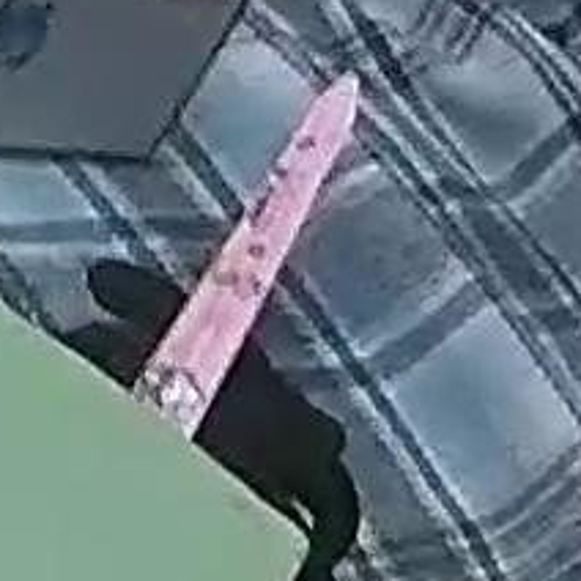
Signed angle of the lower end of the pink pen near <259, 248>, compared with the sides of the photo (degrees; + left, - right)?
31
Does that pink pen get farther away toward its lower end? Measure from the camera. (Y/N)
N
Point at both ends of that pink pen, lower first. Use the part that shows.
<156, 412> and <355, 80>
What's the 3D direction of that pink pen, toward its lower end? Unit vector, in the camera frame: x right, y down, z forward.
[-0.43, 0.65, -0.63]
